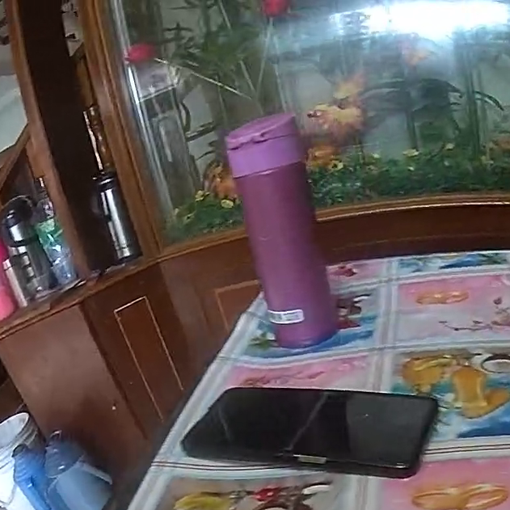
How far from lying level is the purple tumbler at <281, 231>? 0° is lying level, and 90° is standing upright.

89 deg

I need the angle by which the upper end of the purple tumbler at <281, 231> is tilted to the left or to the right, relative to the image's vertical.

Left by 12 deg

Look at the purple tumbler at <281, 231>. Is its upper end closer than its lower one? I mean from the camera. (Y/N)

Y

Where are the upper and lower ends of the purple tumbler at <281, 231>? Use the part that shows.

<258, 118> and <307, 346>

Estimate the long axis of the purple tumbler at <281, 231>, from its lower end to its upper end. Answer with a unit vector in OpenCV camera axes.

x=-0.25, y=-0.94, z=-0.22

